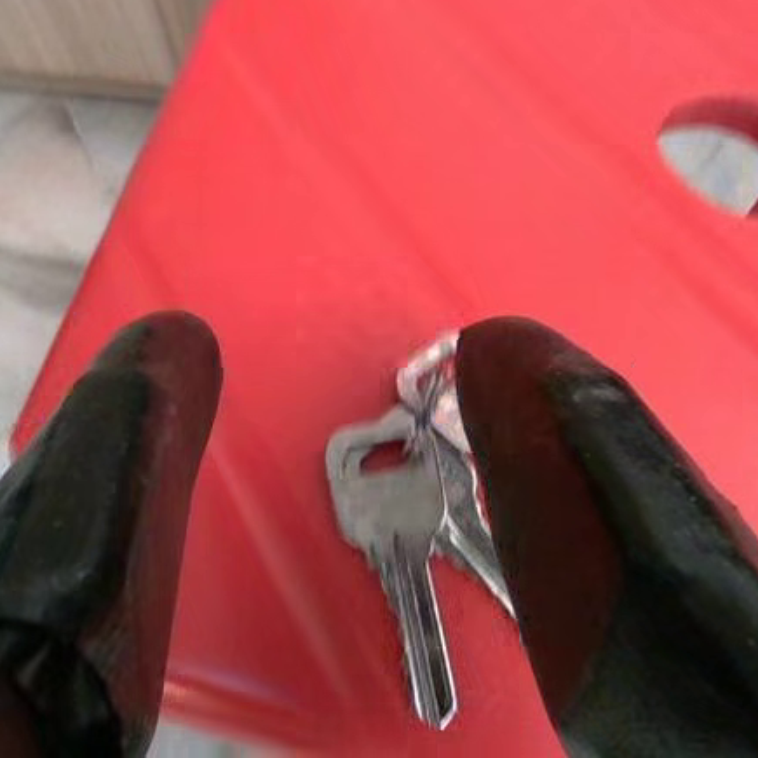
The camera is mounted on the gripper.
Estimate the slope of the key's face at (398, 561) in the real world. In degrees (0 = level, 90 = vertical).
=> 1°
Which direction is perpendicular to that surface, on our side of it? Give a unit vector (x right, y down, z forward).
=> [-0.01, -0.35, -0.94]
